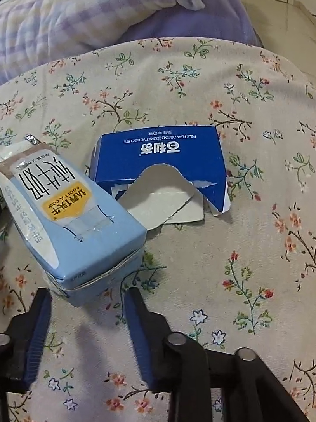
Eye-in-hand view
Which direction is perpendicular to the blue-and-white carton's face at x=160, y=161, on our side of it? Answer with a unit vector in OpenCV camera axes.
[-0.10, -0.41, -0.91]
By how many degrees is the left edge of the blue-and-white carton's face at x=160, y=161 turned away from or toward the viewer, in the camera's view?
7 deg away
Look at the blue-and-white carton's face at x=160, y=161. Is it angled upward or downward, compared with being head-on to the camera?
up
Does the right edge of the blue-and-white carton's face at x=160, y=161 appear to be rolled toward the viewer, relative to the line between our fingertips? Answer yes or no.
yes
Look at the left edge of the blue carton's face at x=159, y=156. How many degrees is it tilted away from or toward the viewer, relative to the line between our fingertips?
21 deg away
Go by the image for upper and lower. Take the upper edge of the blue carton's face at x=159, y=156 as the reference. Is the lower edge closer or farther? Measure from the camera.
closer
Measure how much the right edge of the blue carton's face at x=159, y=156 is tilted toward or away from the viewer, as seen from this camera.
8 deg toward
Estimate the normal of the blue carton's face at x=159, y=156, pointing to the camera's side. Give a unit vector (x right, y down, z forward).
[-0.10, -0.42, -0.90]
